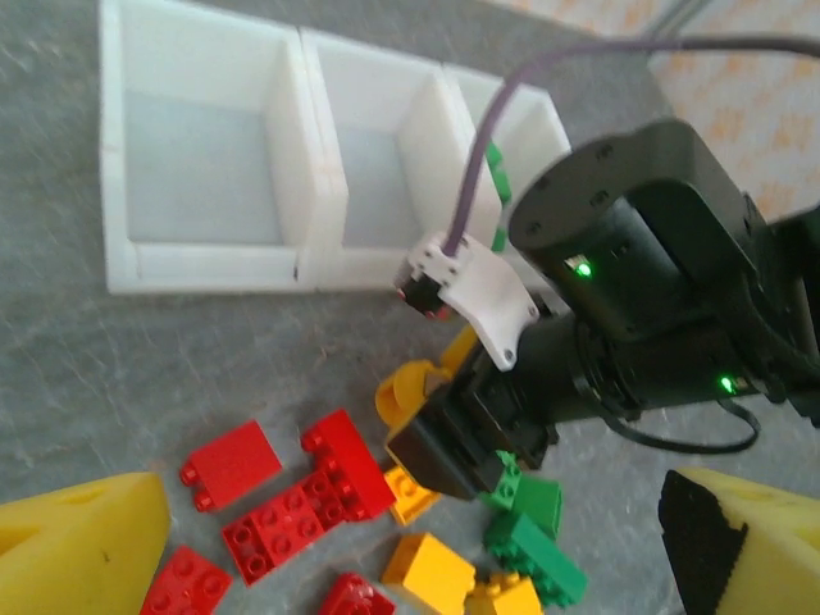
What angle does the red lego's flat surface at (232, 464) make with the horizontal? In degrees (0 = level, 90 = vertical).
0 degrees
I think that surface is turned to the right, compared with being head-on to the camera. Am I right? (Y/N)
Y
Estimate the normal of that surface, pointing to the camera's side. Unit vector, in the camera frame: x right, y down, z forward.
(0.45, -0.42, -0.79)
